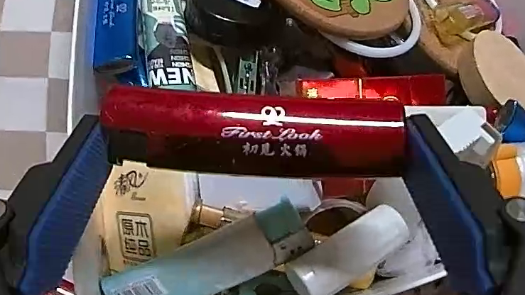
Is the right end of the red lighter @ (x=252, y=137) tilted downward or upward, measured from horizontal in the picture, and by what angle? Down by 5 degrees.
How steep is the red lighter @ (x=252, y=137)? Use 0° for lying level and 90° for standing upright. 11 degrees.
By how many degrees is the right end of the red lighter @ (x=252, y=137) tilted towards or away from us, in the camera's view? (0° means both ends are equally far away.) 0 degrees.
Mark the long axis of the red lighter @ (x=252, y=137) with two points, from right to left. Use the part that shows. (x=407, y=145) and (x=98, y=118)
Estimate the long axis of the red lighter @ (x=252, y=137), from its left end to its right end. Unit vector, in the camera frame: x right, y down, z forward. [1.00, 0.09, 0.02]
